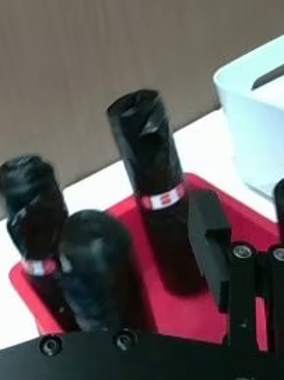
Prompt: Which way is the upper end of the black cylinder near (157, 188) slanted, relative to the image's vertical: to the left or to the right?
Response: To the left.

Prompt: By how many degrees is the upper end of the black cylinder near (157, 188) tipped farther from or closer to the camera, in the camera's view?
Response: 30 degrees closer to the camera.

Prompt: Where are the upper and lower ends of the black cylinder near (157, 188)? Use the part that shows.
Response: (131, 92) and (185, 294)

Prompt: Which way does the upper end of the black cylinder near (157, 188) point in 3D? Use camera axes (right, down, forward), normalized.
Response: x=-0.22, y=-0.85, z=-0.48

